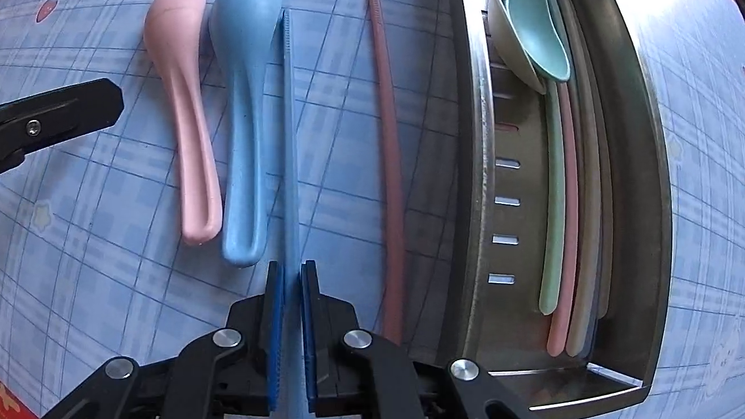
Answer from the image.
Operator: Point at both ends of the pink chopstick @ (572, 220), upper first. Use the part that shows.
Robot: (561, 83) and (554, 356)
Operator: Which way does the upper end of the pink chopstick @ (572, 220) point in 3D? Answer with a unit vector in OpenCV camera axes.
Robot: [0.13, -0.98, 0.16]
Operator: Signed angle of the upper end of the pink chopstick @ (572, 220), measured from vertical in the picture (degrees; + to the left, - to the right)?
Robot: -2
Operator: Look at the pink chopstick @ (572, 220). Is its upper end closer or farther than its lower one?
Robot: farther
